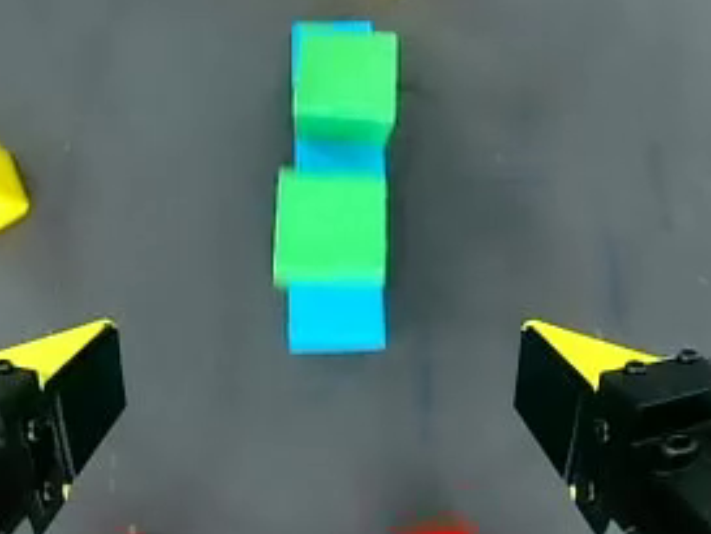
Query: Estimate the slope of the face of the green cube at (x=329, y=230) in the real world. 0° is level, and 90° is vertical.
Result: 0 degrees
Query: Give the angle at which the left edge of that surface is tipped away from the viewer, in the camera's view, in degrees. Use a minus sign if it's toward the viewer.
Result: -2
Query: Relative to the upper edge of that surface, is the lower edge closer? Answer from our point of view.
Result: yes
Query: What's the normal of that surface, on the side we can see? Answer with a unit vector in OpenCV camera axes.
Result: x=0.08, y=-0.14, z=-0.99
